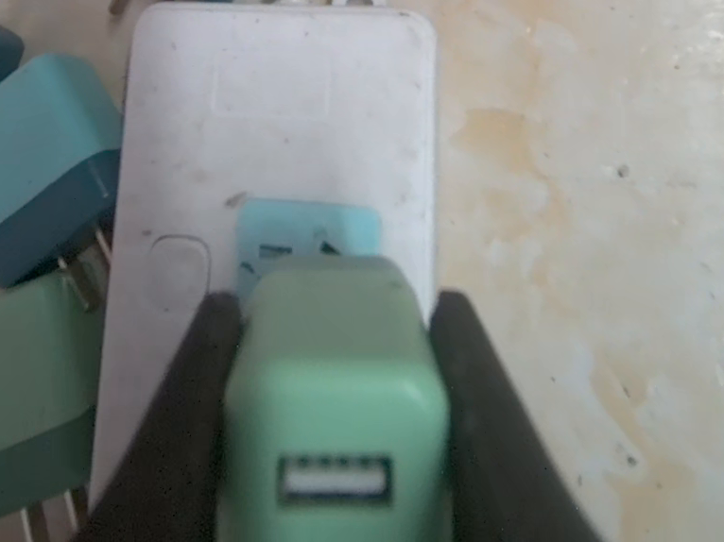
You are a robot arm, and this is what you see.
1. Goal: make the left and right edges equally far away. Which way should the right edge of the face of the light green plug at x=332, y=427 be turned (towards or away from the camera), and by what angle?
Turn it towards the camera by 2°
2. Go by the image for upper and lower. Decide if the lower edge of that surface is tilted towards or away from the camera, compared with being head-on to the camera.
Away
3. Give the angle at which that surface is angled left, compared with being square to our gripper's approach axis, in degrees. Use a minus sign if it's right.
-2
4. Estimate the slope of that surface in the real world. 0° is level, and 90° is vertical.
16°
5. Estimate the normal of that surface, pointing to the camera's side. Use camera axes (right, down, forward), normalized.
x=0.08, y=0.40, z=-0.91
